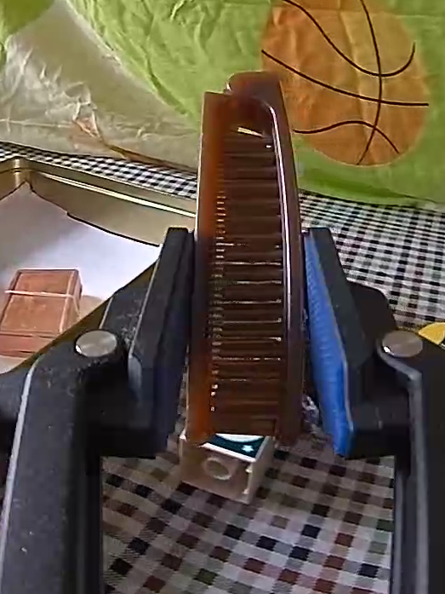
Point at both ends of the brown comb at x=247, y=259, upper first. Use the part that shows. x=244, y=73 and x=251, y=444
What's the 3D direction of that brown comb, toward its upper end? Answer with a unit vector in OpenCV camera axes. (0.00, -0.96, 0.27)
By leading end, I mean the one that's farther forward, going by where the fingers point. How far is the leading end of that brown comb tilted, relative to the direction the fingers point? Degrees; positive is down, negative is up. -39
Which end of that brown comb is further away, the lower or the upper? the upper end
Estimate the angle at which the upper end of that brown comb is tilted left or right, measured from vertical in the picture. 1 degree left
